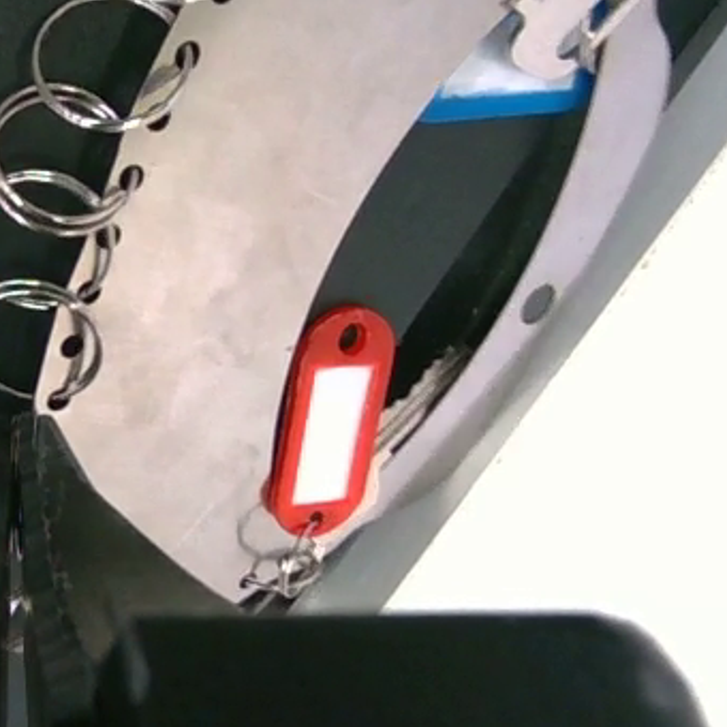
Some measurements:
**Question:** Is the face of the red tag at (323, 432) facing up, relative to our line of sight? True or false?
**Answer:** False

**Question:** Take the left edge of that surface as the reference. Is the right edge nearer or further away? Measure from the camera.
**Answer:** Further away

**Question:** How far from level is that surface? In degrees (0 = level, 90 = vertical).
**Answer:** 2 degrees

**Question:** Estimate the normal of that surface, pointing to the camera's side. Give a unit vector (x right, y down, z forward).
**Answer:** (0.59, 0.39, -0.71)

